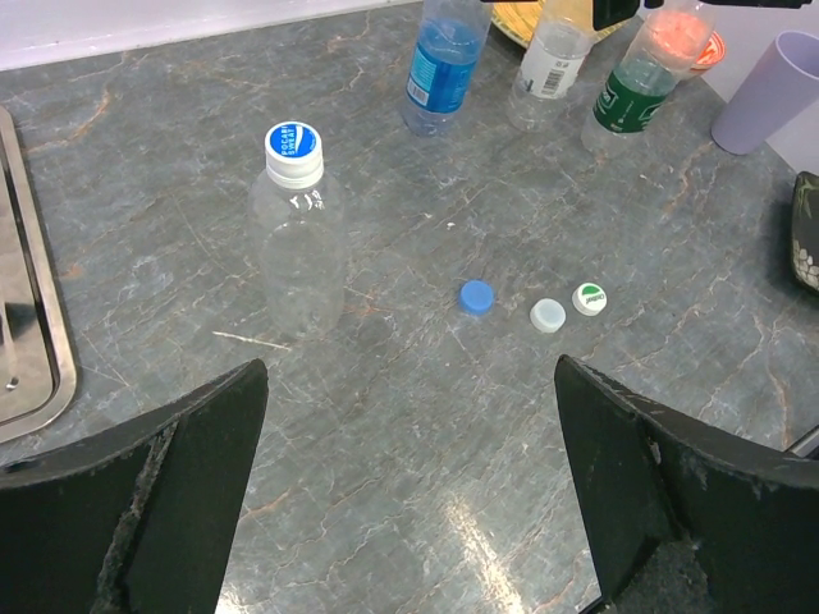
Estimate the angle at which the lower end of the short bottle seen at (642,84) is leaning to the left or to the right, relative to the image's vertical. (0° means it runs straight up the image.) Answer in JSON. {"direction": "left", "degrees": 35}
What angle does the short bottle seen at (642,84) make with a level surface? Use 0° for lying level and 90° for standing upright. 86 degrees
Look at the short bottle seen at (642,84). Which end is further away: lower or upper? The lower end
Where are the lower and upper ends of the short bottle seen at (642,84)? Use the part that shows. (594,153) and (700,1)
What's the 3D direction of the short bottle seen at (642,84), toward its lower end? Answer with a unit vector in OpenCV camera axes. x=-0.21, y=0.49, z=0.85
